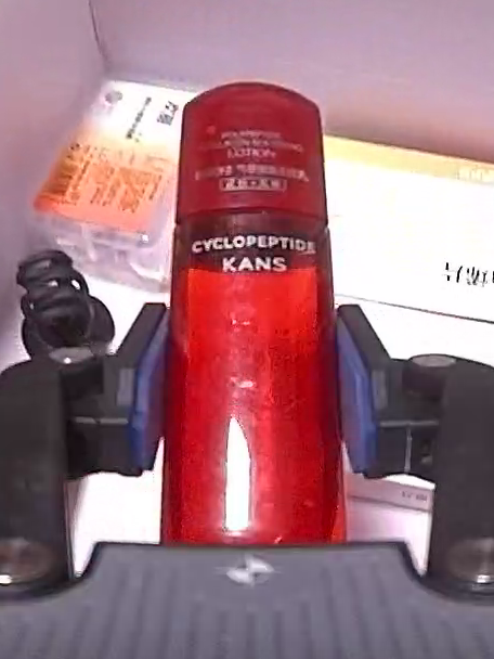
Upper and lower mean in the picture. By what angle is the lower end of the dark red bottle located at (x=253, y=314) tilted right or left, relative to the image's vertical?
0 degrees

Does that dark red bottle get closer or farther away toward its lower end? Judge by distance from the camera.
closer

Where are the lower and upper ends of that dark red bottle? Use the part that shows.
(x=251, y=544) and (x=254, y=83)

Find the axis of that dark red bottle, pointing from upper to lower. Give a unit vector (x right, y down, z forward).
[-0.01, 0.94, -0.35]

